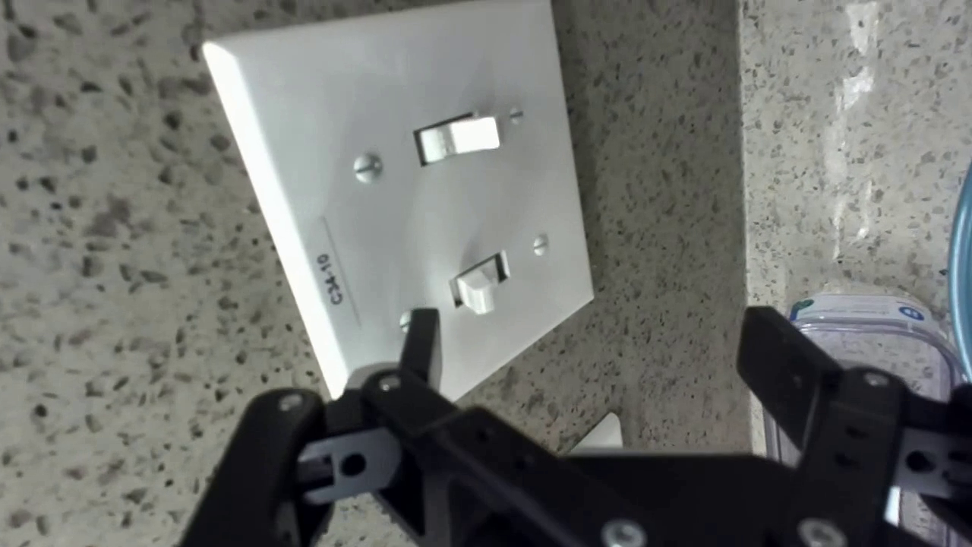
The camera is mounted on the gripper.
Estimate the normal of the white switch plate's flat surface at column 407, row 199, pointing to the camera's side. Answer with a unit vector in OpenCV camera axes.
x=0.70, y=0.13, z=-0.70
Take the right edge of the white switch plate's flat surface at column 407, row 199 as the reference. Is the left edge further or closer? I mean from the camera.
Closer.
